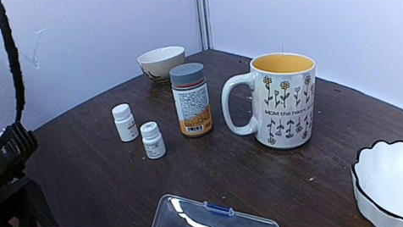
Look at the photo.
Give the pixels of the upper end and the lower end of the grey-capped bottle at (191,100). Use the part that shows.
(185,63) and (198,136)
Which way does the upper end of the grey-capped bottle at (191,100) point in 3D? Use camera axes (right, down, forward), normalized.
[-0.16, -0.88, -0.44]
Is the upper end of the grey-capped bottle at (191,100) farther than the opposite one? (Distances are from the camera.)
nope
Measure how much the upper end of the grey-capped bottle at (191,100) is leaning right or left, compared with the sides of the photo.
left by 10 degrees
